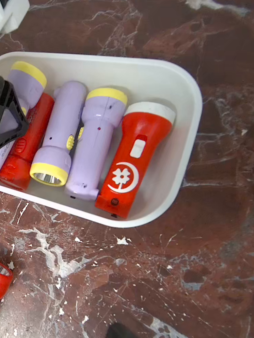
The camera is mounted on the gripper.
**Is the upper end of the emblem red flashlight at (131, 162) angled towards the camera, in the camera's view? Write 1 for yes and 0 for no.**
0

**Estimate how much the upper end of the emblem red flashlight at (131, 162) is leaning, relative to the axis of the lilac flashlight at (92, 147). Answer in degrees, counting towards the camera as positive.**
4

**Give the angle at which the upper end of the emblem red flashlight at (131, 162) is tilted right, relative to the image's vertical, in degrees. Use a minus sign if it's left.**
22

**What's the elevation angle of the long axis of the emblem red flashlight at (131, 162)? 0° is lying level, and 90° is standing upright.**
8°.

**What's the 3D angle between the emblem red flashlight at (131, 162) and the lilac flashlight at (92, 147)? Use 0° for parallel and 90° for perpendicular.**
5°.

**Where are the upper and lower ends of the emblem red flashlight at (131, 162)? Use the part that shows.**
(155, 102) and (110, 213)

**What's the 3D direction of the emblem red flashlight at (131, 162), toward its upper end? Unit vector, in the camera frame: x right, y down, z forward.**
[0.32, -0.93, 0.16]

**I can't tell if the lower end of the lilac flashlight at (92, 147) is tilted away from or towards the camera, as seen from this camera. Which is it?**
Towards the camera.

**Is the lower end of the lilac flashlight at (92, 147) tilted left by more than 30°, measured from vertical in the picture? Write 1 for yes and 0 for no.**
0

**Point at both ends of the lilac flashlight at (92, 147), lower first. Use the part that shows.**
(76, 199) and (110, 88)

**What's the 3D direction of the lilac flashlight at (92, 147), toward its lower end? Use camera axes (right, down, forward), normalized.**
[-0.25, 0.94, -0.22]

